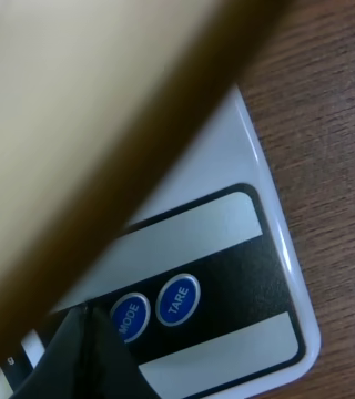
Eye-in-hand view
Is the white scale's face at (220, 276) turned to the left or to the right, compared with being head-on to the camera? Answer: Right.
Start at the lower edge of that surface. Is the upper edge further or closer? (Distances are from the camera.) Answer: Closer.
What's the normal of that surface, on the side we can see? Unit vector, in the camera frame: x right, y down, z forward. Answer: (0.22, 0.16, -0.96)
